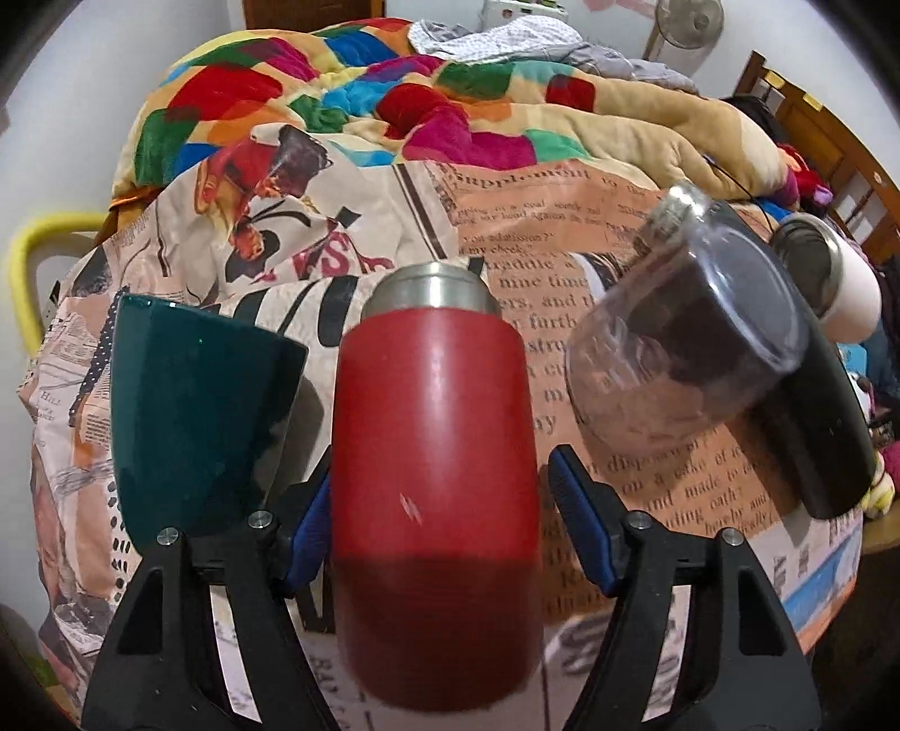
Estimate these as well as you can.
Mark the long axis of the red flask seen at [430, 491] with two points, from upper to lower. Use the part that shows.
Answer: [422, 263] and [446, 711]
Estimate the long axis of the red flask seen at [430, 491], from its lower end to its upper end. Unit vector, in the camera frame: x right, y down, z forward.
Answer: [-0.06, -0.92, 0.38]
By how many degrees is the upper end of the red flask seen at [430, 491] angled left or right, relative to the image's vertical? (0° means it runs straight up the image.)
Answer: left by 3°
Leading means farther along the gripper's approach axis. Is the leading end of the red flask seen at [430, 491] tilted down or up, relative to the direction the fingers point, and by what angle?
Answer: up by 52°
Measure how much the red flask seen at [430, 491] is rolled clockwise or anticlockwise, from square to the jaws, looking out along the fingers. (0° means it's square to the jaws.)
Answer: anticlockwise by 4°
